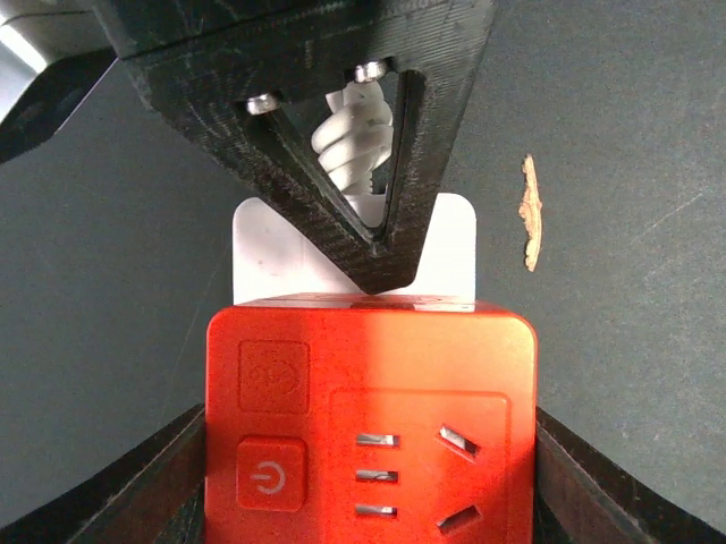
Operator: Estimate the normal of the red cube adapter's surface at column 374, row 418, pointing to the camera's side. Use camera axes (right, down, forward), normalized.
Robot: (-0.09, 0.00, -1.00)
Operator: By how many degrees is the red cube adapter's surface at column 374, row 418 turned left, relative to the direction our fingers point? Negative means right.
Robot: 5
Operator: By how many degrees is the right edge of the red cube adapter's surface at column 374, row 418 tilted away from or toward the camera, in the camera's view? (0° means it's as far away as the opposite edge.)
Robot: Toward by 4 degrees
